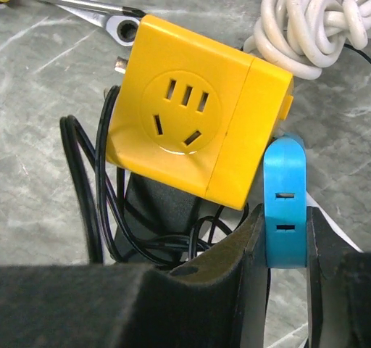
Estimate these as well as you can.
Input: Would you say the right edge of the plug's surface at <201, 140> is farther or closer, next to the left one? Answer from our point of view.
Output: closer
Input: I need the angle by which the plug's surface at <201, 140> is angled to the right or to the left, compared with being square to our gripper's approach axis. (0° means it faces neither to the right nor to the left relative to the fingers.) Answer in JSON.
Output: {"direction": "right", "degrees": 3}
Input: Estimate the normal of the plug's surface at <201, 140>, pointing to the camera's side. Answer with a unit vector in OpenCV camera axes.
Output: x=-0.31, y=0.17, z=-0.93
